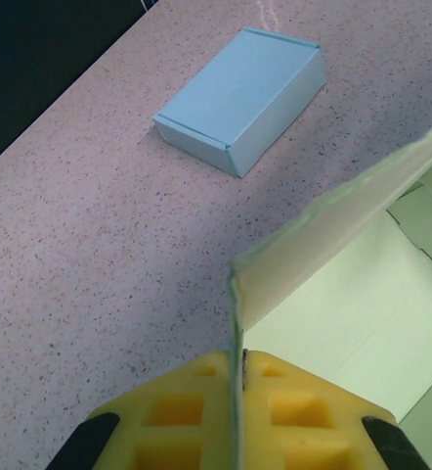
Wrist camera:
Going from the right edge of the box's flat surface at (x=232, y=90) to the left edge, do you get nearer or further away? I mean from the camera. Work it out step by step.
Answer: Normal (right, down, forward): x=-0.28, y=-0.49, z=-0.83
Result: further away
